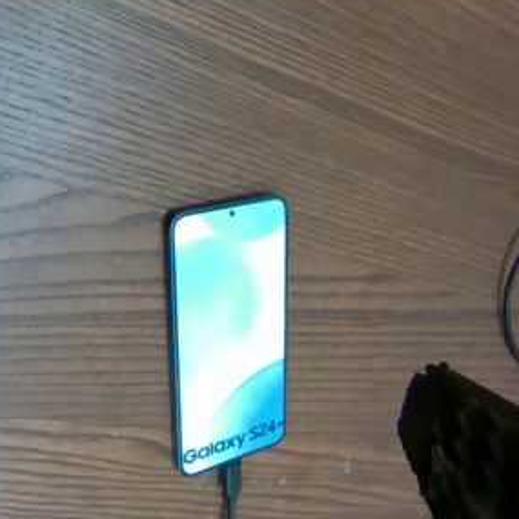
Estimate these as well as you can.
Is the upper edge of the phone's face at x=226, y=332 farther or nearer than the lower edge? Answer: Nearer.
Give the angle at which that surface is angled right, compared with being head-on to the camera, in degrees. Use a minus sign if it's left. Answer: 37
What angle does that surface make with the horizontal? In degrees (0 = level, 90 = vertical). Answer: 1 deg.
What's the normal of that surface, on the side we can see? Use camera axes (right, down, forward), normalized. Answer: x=0.61, y=0.28, z=-0.74
